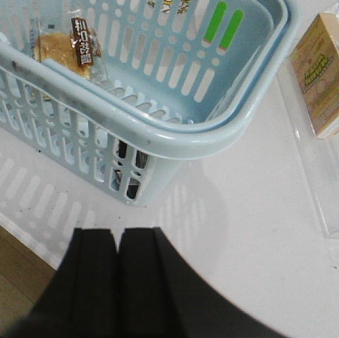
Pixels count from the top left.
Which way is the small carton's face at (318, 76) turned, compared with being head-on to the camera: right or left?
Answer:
Left.
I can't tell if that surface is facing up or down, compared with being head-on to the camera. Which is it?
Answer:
Up.
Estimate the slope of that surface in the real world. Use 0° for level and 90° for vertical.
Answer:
89 degrees.
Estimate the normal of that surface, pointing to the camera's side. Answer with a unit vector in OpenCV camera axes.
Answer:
x=-0.96, y=-0.08, z=-0.25
